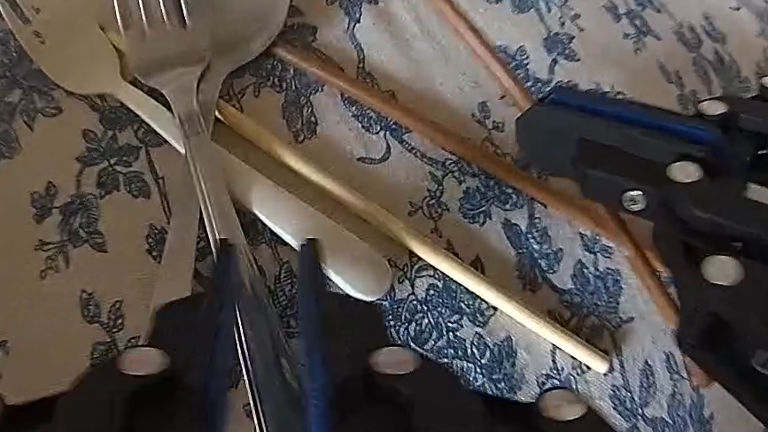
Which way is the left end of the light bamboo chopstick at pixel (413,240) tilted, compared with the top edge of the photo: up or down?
up
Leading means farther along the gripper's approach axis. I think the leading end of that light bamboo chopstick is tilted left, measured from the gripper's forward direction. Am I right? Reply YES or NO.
YES
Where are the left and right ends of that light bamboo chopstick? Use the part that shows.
(217,107) and (608,370)
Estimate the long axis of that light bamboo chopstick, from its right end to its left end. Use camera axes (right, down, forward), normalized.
x=-0.83, y=-0.56, z=-0.02
